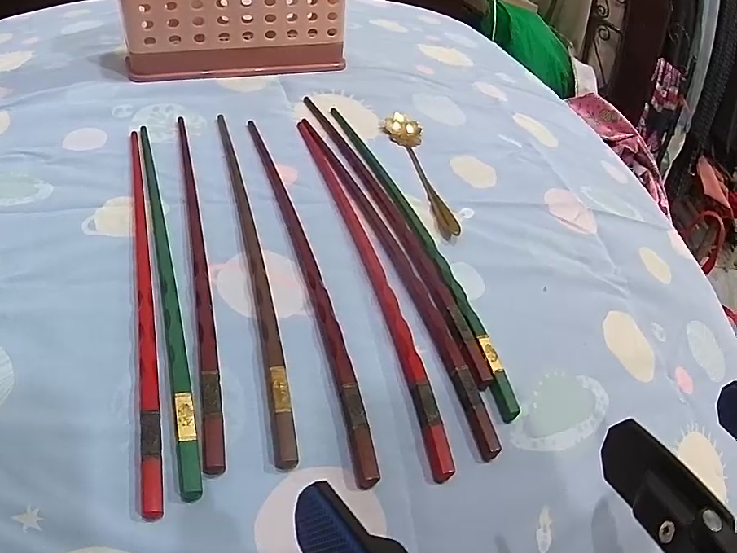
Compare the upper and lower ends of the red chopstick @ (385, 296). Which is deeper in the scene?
The upper end
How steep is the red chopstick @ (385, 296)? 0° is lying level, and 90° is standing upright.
1 deg
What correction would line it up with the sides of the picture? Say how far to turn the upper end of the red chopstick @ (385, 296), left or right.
Turn it right by 22 deg
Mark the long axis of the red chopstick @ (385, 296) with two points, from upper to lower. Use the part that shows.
(299, 122) and (444, 481)
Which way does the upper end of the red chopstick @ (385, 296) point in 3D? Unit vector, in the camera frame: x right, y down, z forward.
x=-0.30, y=-0.71, z=0.63
